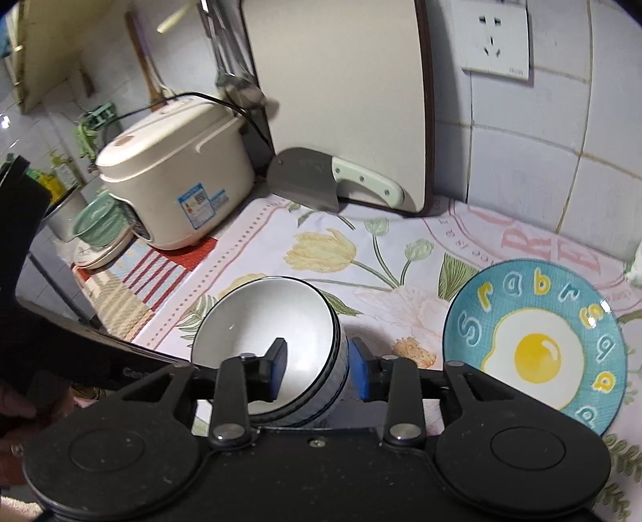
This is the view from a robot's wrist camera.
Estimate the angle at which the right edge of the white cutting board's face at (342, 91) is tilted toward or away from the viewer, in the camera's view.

32 degrees toward the viewer

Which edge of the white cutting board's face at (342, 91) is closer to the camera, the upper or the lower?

the upper edge

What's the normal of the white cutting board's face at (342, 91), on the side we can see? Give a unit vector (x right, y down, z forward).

[-0.58, 0.57, -0.58]

